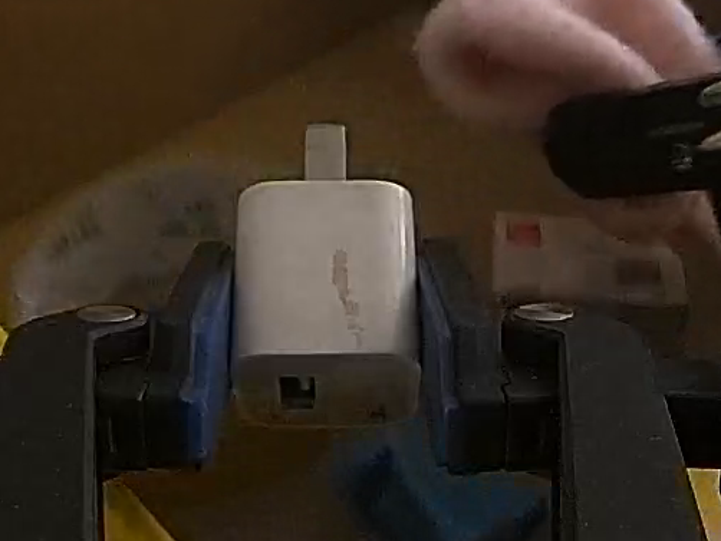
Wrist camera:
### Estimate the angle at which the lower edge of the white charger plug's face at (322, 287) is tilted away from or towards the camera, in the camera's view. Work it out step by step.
Normal (right, down, forward): [-0.02, -0.48, -0.88]
Result: towards by 28 degrees

